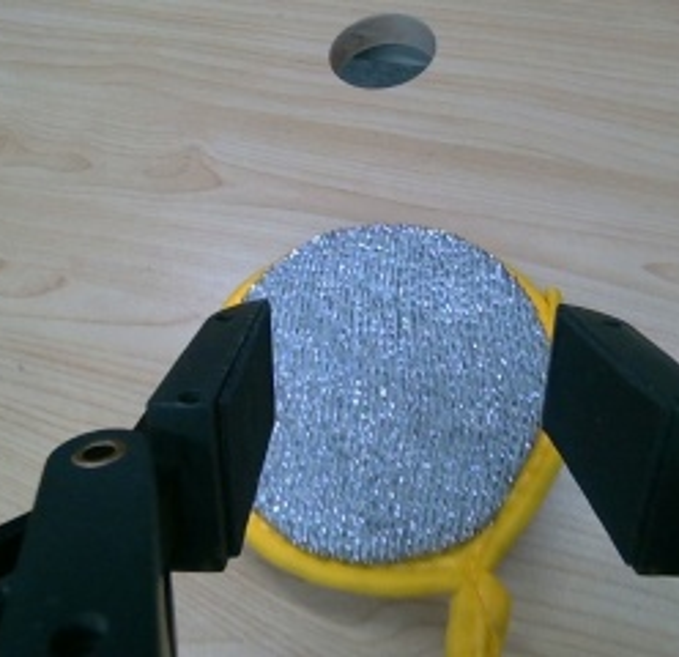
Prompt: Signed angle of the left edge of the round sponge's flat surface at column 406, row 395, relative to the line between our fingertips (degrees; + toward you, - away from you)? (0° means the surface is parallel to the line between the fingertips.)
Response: -9

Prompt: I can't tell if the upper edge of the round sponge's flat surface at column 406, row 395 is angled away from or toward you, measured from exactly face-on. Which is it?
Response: Away from me

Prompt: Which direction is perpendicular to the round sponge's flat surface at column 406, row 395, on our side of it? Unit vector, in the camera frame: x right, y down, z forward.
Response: (-0.18, -0.42, -0.89)

